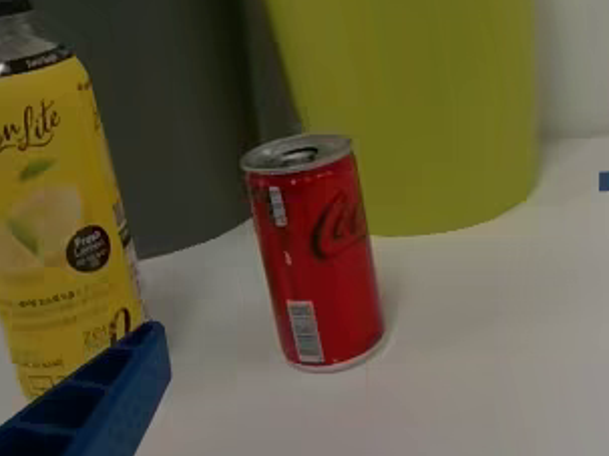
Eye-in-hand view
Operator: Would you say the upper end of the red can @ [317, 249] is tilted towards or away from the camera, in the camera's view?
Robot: Towards.
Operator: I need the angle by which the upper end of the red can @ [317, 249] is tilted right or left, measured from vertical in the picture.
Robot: Left by 11 degrees.
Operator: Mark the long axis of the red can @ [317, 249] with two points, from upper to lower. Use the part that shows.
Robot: [295, 135] and [341, 367]
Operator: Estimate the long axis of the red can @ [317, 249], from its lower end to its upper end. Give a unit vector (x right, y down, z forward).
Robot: x=-0.19, y=-0.91, z=-0.37
